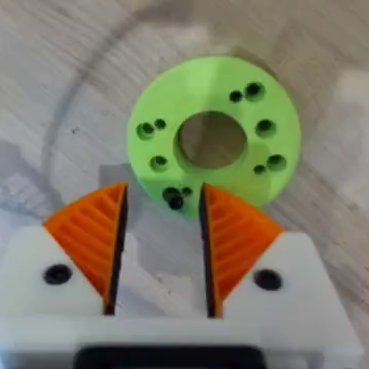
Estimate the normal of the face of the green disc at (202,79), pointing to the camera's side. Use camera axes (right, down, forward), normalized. x=-0.10, y=0.35, z=-0.93
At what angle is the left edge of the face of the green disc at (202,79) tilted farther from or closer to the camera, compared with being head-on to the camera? 3 degrees farther
